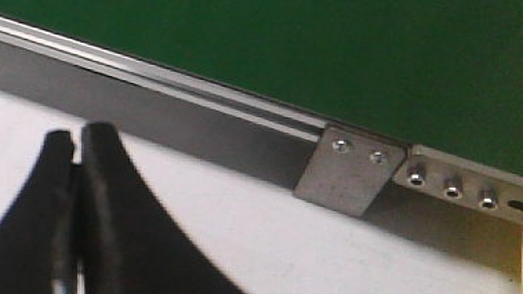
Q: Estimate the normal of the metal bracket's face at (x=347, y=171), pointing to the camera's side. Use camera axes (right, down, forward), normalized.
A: [-0.21, 0.82, -0.54]
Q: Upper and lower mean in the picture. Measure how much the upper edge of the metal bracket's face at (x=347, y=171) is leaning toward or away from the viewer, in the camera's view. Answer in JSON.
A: {"direction": "toward", "degrees": 57}
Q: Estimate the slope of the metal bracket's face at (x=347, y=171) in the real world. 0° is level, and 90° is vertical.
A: 88 deg
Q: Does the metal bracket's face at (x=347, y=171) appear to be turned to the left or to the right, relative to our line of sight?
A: Left
